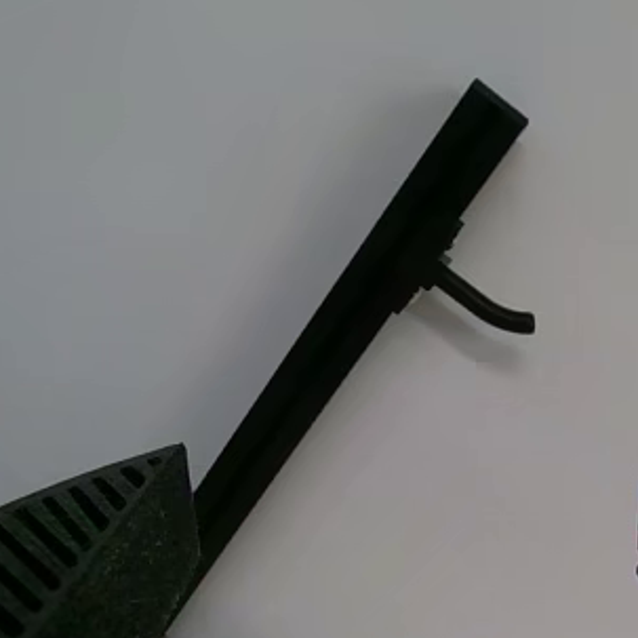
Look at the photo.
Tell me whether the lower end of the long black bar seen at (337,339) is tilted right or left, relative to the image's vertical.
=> Left.
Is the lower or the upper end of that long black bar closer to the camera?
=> Upper.
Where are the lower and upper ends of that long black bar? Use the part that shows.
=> (169,574) and (508,103)
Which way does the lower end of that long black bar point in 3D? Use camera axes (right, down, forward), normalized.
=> x=-0.55, y=0.78, z=0.30
